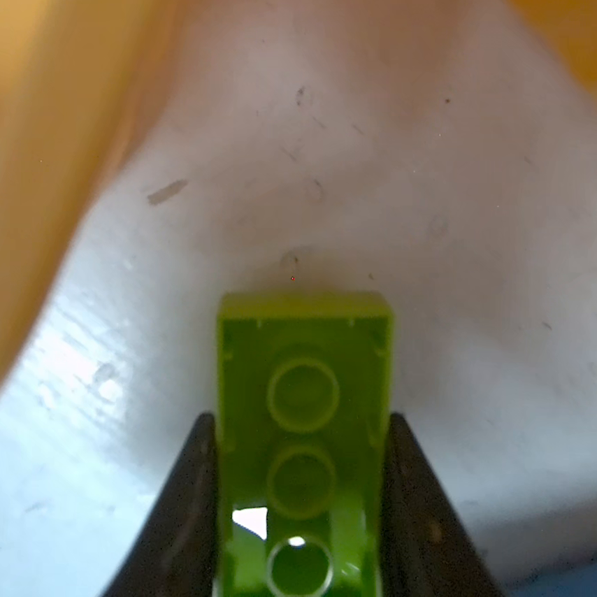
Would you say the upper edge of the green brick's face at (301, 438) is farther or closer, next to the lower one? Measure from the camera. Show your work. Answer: Normal (right, down, forward): x=0.04, y=0.28, z=-0.96
Result: closer
